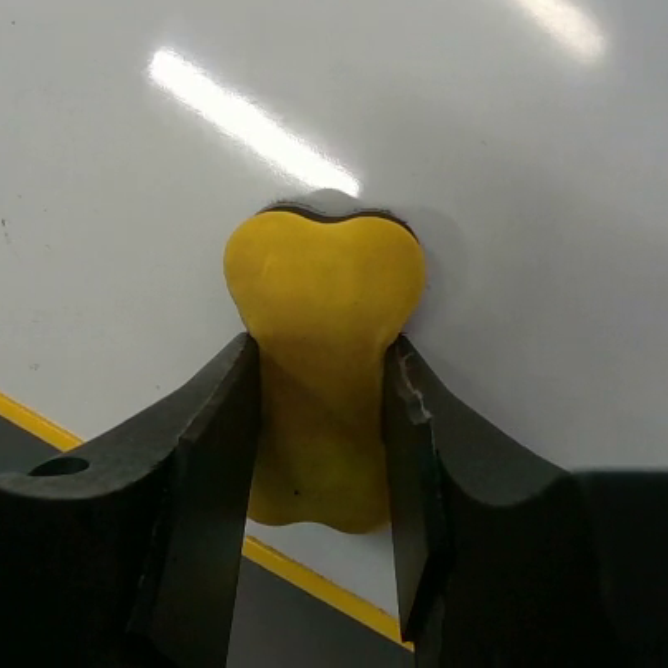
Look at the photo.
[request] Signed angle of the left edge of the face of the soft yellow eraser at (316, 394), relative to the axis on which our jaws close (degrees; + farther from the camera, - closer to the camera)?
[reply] 1
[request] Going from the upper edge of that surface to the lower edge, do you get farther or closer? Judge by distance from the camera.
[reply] farther
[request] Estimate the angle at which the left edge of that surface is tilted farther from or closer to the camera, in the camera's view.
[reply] farther from the camera by 5°
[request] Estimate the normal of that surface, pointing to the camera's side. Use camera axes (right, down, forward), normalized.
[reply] (-0.05, 0.40, -0.92)
